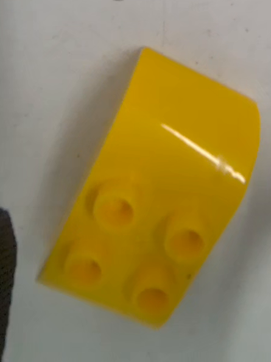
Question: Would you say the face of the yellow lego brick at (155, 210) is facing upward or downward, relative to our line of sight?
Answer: down

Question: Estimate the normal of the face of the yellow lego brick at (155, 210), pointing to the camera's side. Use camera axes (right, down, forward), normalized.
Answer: (-0.16, 0.58, -0.80)

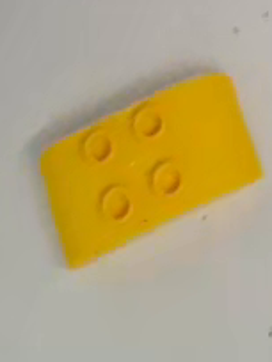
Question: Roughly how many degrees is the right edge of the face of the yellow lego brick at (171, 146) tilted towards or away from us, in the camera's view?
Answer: towards by 5 degrees

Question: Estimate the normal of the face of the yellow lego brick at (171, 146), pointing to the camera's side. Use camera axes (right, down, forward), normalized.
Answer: (-0.12, -0.09, -0.99)

